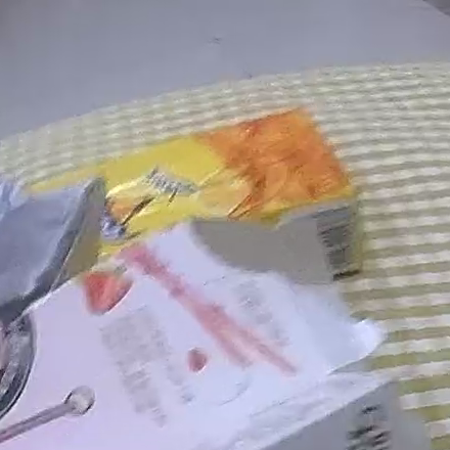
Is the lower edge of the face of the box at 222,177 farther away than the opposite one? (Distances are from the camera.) nope
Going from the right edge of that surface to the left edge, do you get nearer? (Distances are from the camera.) nope
